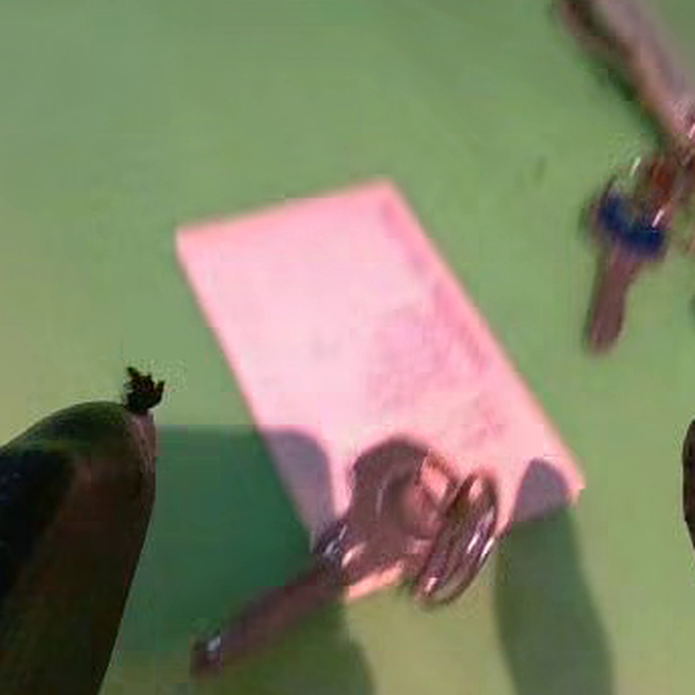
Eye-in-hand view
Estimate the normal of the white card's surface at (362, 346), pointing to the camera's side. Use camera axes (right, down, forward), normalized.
(0.14, -0.57, -0.81)

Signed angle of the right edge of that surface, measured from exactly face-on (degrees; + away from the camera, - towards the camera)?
11

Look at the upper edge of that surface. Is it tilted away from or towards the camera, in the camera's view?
Away.

